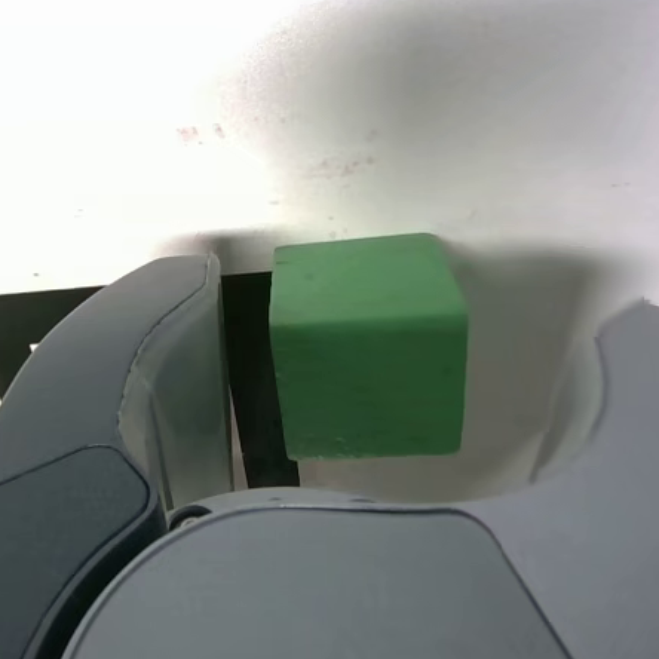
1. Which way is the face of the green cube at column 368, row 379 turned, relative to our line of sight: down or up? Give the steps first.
Normal (right, down, forward): (0.05, 0.52, -0.85)
Result: down
